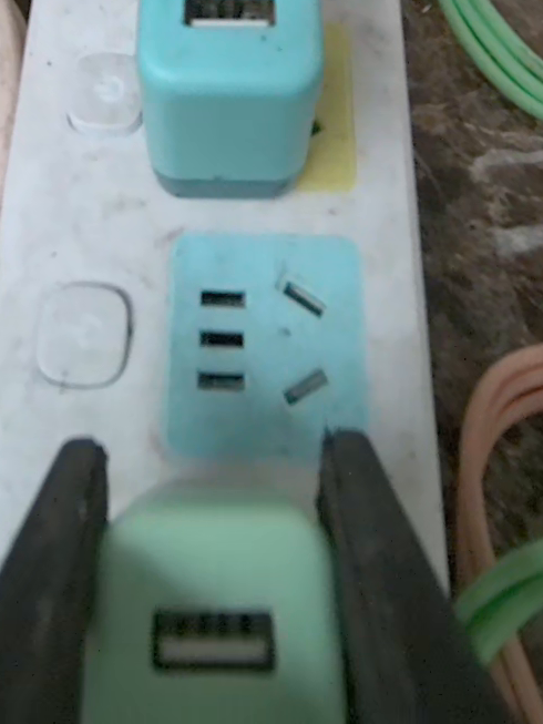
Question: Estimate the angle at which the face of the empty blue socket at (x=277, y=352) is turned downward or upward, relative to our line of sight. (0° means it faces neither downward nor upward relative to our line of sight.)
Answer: 6 degrees up.

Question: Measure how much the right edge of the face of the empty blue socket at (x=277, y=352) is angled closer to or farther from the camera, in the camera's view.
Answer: 4 degrees farther.

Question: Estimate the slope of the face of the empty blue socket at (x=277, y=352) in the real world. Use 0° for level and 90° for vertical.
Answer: 1 degree.

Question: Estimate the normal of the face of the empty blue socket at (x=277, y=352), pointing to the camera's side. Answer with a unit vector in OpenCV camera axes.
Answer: [0.06, -0.09, -0.99]

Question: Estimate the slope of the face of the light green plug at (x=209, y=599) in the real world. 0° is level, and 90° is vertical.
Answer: 3 degrees.

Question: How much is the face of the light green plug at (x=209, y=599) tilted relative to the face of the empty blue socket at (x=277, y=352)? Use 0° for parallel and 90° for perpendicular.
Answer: 3 degrees.

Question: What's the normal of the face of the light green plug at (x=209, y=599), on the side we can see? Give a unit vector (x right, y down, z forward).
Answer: [0.03, -0.13, -0.99]

